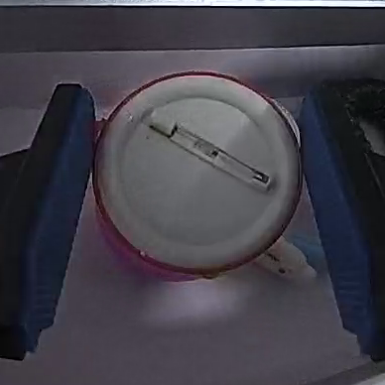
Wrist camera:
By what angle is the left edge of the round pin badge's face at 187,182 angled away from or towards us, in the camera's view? towards us by 5°
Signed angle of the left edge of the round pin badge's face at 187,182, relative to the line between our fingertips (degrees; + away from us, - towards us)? -4
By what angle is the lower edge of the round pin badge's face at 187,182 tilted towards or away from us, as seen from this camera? towards us by 11°
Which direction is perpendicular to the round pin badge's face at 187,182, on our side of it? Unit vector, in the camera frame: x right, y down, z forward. (0.09, -0.17, -0.98)
